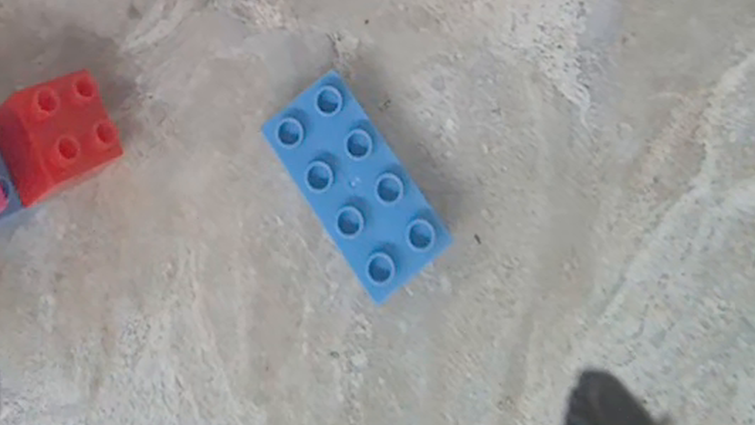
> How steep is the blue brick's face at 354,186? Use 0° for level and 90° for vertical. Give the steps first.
Normal (right, down, forward): x=-0.02, y=0.05, z=-1.00
Up: x=0.00, y=0.05, z=-1.00
Result: 1°.
